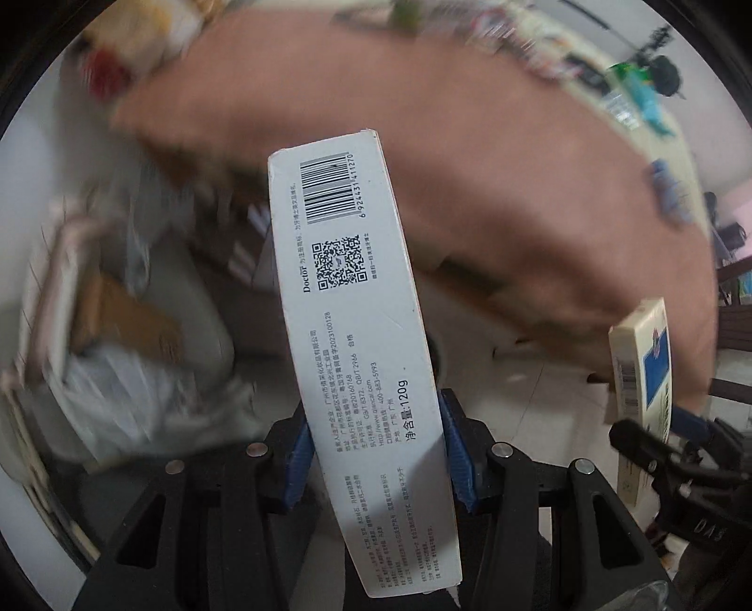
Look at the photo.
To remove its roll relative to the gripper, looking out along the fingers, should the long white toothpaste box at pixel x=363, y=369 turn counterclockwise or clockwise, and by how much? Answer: turn it clockwise by 12 deg
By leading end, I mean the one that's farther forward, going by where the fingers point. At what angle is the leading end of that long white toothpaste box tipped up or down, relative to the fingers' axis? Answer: up by 71 deg
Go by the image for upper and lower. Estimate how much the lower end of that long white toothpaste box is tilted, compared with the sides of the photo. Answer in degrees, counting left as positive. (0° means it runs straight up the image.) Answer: -11
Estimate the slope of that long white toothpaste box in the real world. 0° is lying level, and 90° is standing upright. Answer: 3 deg
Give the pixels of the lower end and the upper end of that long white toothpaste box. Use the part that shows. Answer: x=414, y=595 and x=323, y=136
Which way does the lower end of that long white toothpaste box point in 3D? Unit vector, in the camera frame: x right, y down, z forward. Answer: [0.19, 0.98, -0.11]
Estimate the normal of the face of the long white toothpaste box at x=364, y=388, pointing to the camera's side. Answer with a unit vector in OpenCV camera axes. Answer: [0.02, -0.12, -0.99]
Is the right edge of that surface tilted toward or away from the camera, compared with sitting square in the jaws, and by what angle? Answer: away from the camera by 1 deg
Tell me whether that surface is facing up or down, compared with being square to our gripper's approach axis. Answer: up
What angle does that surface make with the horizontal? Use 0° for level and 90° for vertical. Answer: 3 deg
